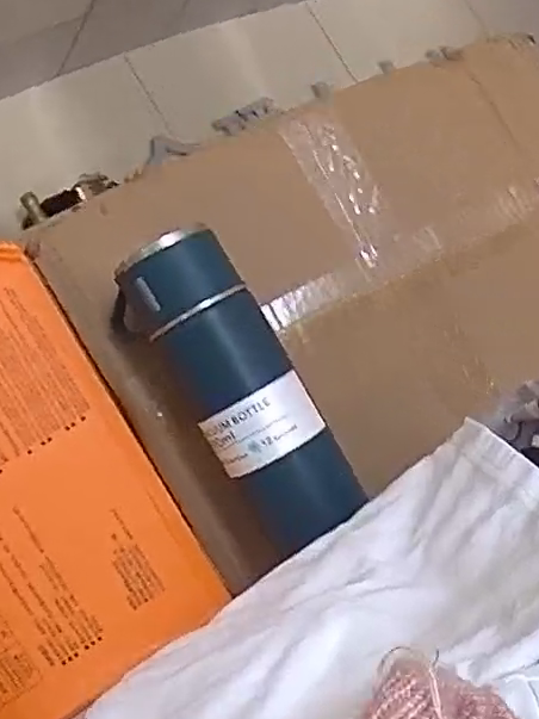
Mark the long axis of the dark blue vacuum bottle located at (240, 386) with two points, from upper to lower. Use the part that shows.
(156, 239) and (324, 535)
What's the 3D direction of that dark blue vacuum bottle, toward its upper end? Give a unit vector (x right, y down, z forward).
(-0.48, -0.88, -0.01)
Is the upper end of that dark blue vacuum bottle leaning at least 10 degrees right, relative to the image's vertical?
No.
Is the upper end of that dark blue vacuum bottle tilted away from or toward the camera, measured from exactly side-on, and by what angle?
Toward the camera by 2 degrees.
